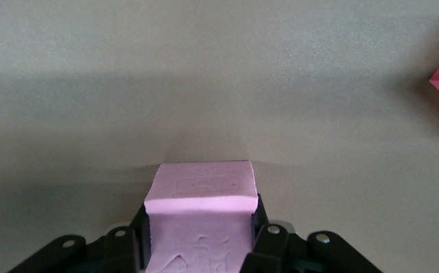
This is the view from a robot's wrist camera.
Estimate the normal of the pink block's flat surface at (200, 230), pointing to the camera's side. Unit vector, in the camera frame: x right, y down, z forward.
[0.00, 0.09, -1.00]
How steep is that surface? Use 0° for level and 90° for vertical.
9 deg
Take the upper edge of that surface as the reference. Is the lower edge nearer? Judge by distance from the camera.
No
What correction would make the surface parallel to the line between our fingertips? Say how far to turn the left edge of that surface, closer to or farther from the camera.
0 deg
